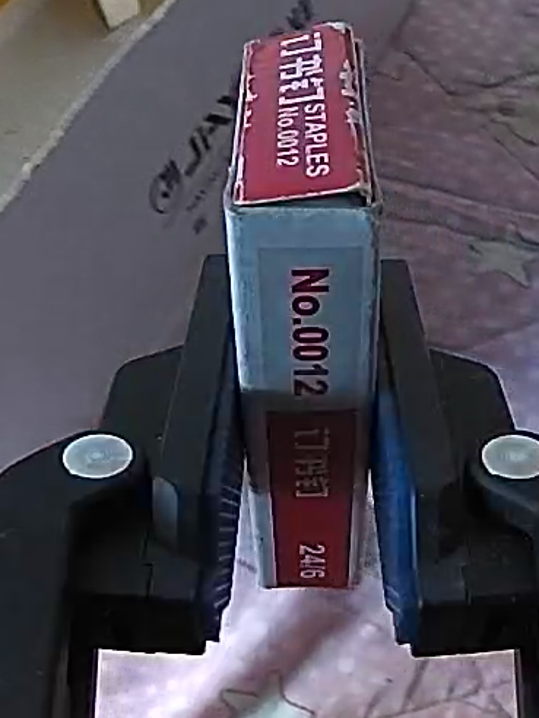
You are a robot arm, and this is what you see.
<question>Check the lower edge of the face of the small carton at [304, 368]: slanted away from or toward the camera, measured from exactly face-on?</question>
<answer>Away</answer>
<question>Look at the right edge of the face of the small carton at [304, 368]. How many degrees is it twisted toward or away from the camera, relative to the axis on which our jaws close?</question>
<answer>1° toward</answer>
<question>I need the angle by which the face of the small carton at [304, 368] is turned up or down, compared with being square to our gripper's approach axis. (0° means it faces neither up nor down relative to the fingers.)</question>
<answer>8° down</answer>
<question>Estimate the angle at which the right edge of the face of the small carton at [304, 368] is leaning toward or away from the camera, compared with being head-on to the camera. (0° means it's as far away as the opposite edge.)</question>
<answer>0°</answer>
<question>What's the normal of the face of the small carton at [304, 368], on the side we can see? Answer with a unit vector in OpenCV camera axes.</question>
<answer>x=-0.04, y=0.68, z=-0.74</answer>
